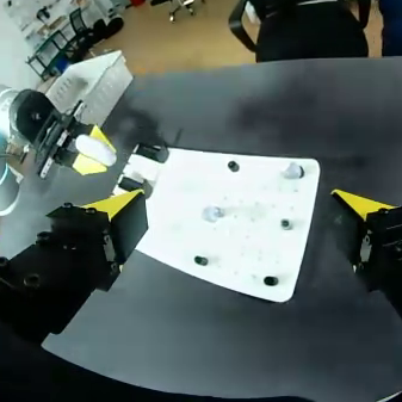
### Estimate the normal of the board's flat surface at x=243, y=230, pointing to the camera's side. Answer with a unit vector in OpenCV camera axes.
(-0.49, -0.36, -0.79)

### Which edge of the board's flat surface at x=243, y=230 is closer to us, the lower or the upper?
the lower edge

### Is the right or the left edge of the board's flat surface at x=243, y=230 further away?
the left edge

